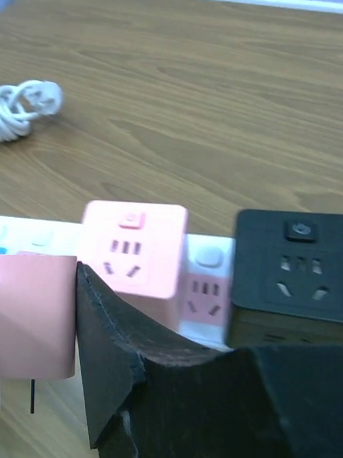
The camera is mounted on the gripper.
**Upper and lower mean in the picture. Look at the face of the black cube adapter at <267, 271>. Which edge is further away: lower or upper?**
Upper.

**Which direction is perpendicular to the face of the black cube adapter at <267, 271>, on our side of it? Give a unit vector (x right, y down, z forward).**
x=-0.06, y=-0.56, z=-0.82

